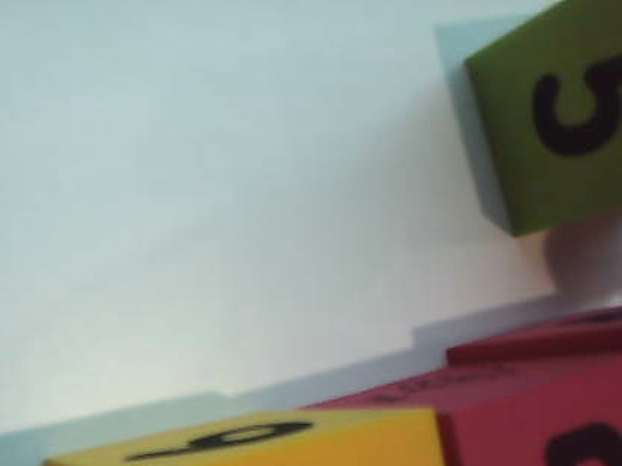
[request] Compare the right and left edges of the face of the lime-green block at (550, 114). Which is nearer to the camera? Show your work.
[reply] Normal (right, down, forward): [-0.78, 0.20, -0.59]
Result: the right edge
